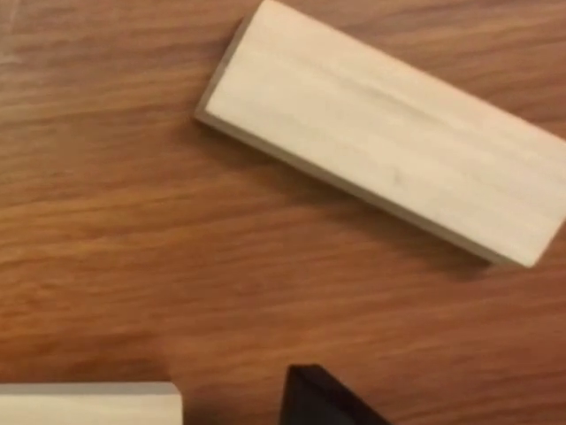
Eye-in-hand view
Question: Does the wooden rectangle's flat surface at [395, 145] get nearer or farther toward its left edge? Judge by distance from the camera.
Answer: Nearer.

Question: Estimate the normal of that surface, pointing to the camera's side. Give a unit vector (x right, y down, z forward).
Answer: (0.30, 0.02, -0.95)

